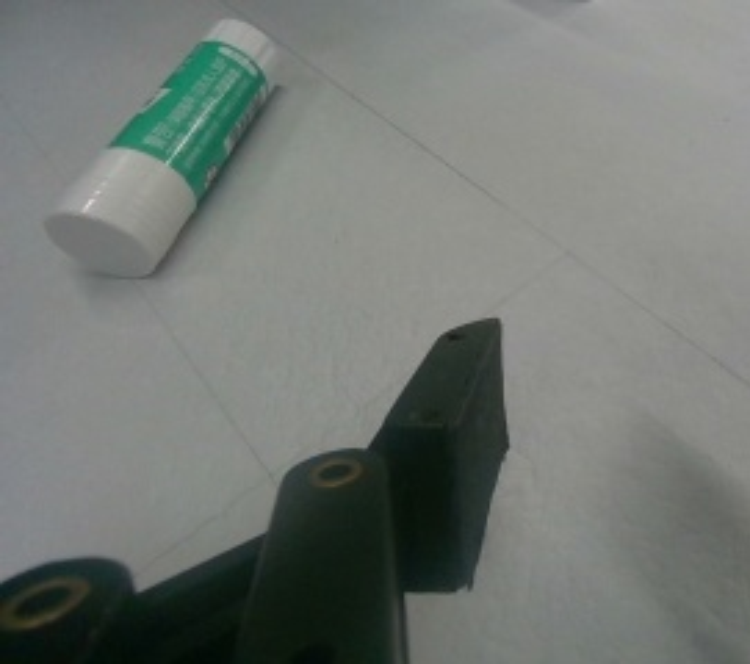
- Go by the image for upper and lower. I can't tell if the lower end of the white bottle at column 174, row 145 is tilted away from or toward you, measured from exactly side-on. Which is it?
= Toward me
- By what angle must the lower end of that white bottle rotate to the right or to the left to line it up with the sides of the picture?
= Turn it 36° to the right
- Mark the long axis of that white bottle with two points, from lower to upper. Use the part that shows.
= column 86, row 266 and column 259, row 30
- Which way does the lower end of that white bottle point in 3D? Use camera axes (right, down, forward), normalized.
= x=-0.27, y=0.82, z=-0.50
